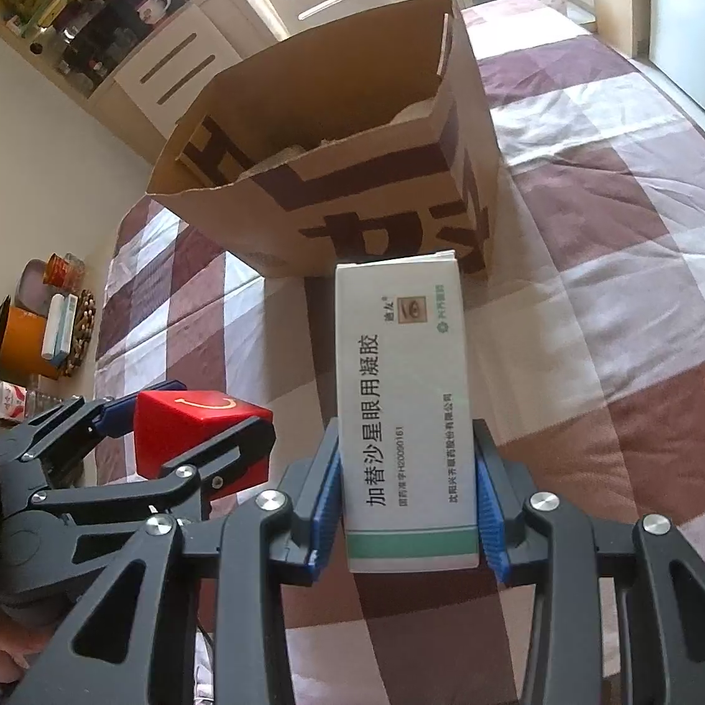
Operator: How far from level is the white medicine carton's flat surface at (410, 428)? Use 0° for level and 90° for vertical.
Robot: 17°
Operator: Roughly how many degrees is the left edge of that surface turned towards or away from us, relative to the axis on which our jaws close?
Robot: away by 4°
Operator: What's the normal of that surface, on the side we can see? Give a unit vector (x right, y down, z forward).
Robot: x=-0.20, y=-0.16, z=-0.97
